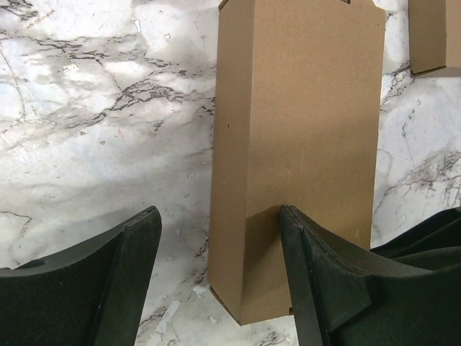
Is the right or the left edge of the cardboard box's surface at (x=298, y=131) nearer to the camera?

the left edge

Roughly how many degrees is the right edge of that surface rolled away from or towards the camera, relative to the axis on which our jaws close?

away from the camera by 22 deg

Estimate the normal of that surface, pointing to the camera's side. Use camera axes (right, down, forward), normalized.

(0.37, 0.06, -0.93)

